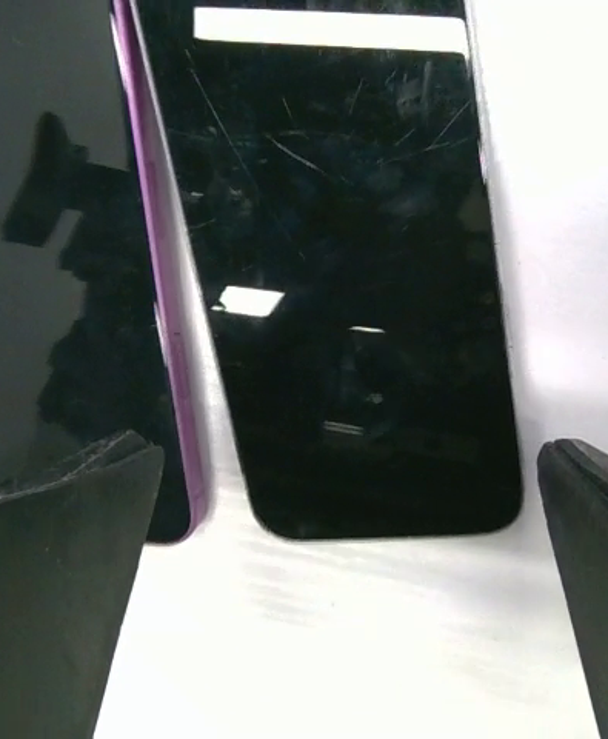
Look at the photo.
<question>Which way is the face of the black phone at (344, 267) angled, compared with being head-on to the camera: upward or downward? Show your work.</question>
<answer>Normal (right, down, forward): [-0.27, 0.29, -0.92]
Result: Down</answer>
